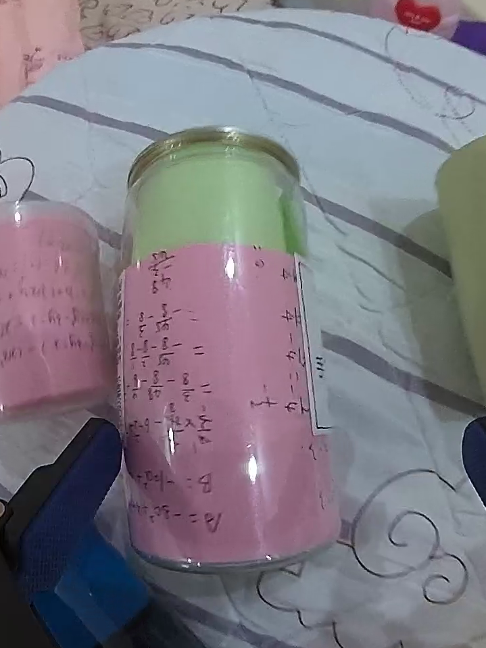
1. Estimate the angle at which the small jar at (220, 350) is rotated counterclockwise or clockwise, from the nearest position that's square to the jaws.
5 degrees counterclockwise
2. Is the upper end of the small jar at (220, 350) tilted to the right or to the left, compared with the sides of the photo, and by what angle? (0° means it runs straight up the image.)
2 degrees to the left
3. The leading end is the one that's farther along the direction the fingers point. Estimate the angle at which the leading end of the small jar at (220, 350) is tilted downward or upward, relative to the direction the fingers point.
57 degrees upward
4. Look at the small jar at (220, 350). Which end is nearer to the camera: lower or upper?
The lower end
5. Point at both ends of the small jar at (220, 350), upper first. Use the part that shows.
(221, 128) and (233, 569)
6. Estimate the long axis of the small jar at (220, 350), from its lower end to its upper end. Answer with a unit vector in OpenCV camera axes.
x=-0.03, y=-0.96, z=0.26
